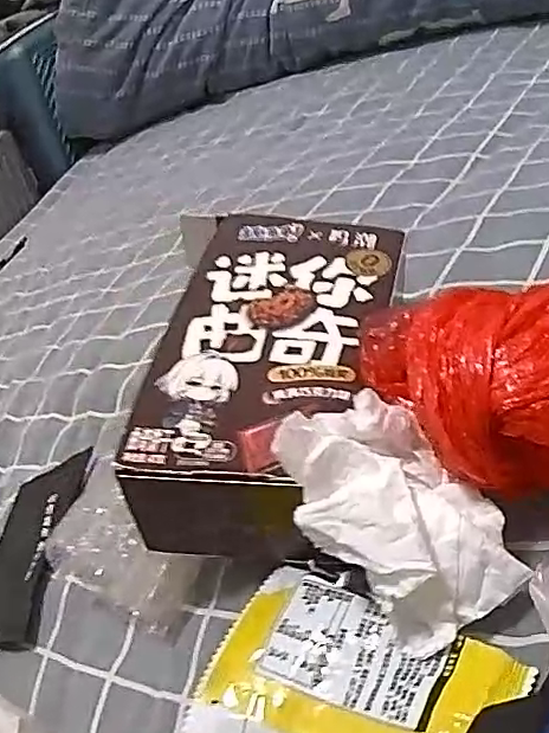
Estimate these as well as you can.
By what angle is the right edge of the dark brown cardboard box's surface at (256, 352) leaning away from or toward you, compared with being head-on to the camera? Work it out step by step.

Normal (right, down, forward): (-0.08, -0.74, -0.66)
Result: toward by 8 deg

